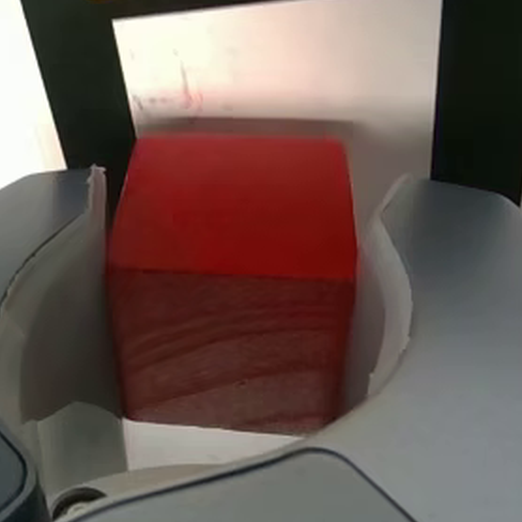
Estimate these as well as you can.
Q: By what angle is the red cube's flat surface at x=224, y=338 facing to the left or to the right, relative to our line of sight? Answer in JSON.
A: {"direction": "left", "degrees": 4}
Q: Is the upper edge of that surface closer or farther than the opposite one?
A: Closer.
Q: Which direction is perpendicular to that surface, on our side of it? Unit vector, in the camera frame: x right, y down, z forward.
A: [-0.01, 0.53, -0.85]
